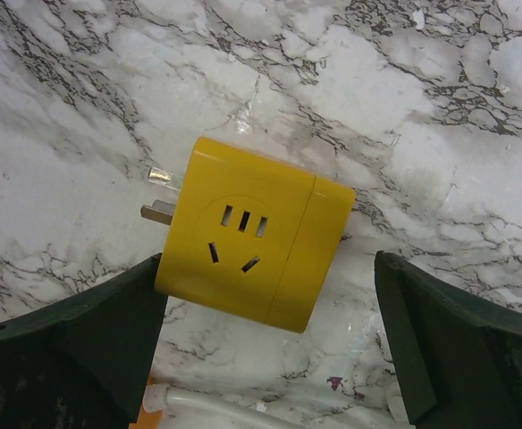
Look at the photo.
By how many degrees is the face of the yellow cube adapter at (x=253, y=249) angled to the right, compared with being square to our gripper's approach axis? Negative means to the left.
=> 5
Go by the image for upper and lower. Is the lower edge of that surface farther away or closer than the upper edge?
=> farther away
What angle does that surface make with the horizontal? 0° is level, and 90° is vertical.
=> 2 degrees
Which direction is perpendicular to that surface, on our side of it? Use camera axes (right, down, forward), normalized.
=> [-0.01, 0.20, -0.98]
